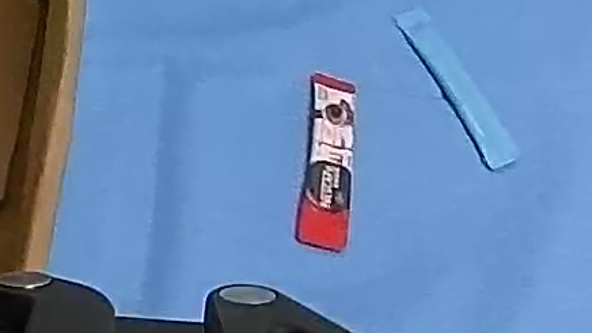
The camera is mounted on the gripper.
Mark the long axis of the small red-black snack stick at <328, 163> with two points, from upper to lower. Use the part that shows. <335, 74> and <318, 252>
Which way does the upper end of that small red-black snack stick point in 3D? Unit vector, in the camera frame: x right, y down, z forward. x=0.09, y=-0.77, z=0.64
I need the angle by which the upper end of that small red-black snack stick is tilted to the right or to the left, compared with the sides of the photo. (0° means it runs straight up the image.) right by 6 degrees
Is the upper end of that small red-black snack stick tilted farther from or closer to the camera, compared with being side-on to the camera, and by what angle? farther by 40 degrees
